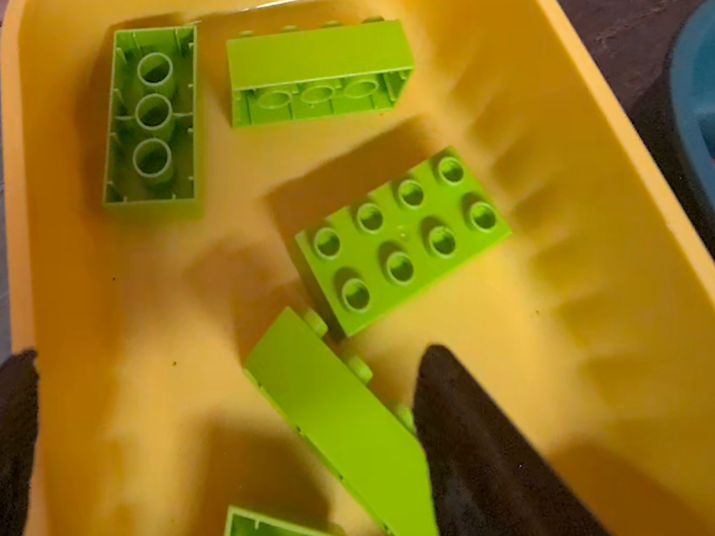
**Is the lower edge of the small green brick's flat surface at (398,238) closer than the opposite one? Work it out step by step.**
Normal (right, down, forward): (0.20, -0.23, -0.95)
Result: yes

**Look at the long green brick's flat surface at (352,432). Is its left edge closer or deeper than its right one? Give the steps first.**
Normal (right, down, forward): (0.16, -0.17, -0.97)
Result: closer

